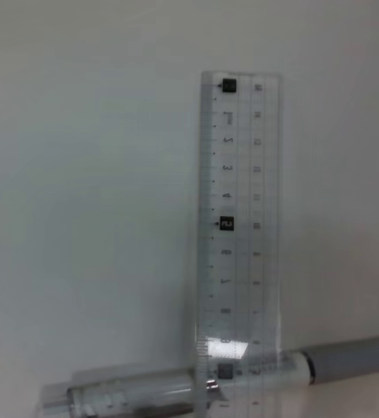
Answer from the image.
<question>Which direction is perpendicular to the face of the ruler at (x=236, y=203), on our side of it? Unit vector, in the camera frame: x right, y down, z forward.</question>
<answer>x=0.25, y=-0.04, z=-0.97</answer>
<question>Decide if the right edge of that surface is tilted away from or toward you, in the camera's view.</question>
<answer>Away</answer>
